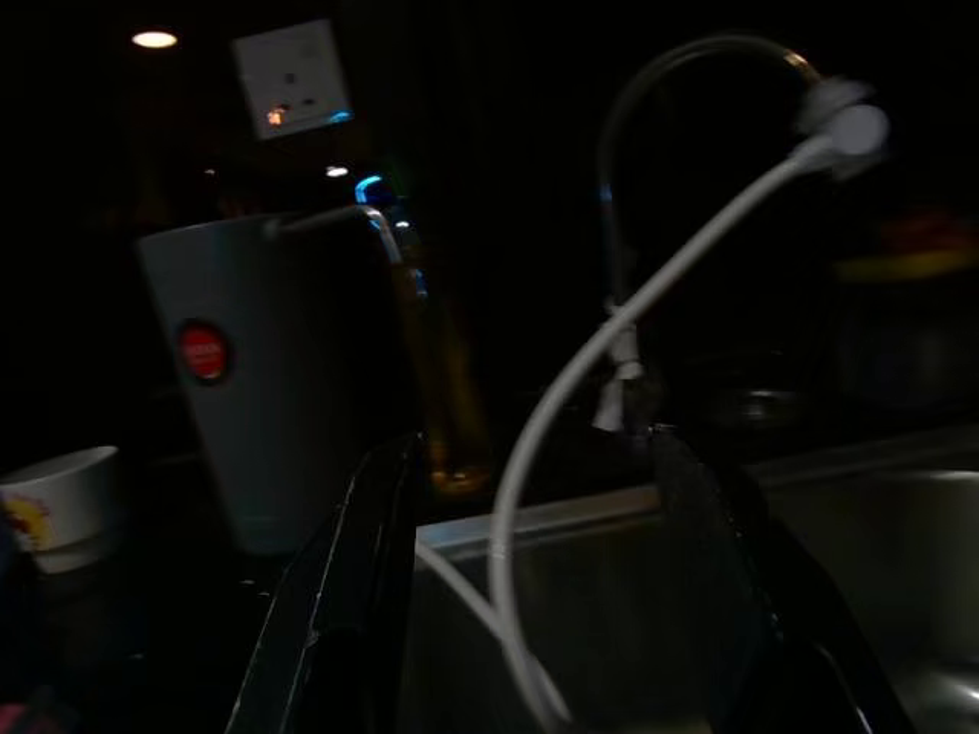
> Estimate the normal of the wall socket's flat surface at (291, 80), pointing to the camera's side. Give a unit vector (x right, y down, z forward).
(-0.01, 0.20, -0.98)
